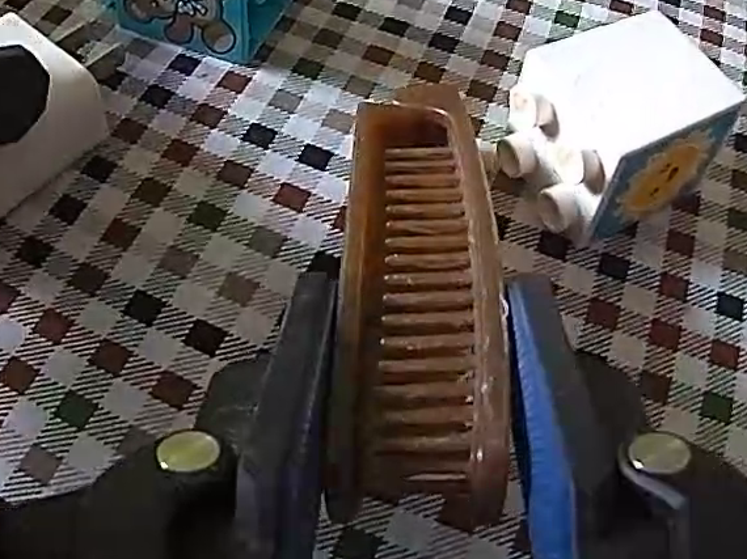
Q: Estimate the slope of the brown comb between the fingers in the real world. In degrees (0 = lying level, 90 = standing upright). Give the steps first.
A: Ends: upper (415, 87); lower (422, 530)
Axis, lower to upper (right, down, forward): [0.03, -0.77, 0.64]
Up: [0.07, -0.51, -0.86]
Result: 9°
